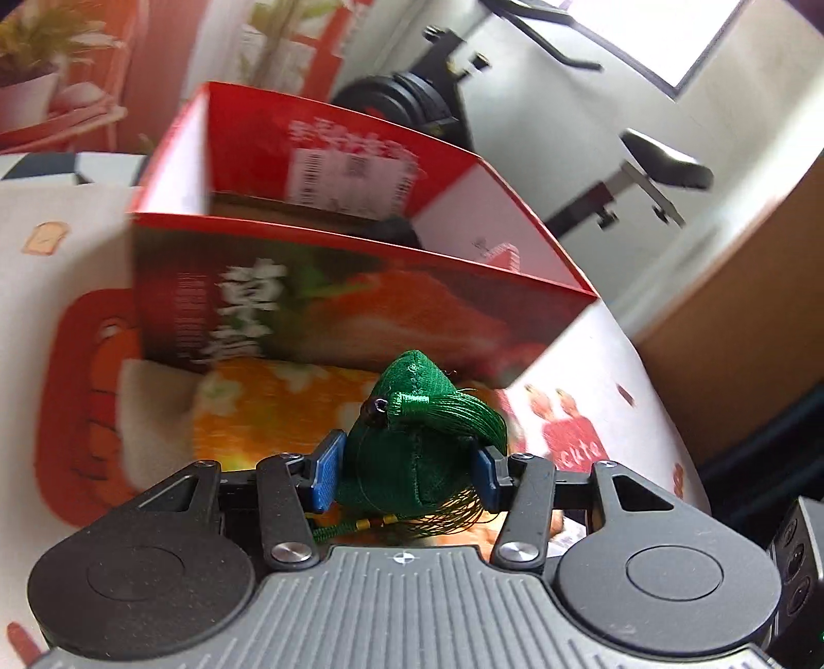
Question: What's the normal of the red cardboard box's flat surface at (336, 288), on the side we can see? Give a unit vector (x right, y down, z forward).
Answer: [0.29, 0.76, -0.58]

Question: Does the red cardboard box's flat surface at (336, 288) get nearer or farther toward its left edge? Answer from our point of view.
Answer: Nearer.

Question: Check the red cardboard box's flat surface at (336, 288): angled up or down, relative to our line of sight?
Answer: Down.

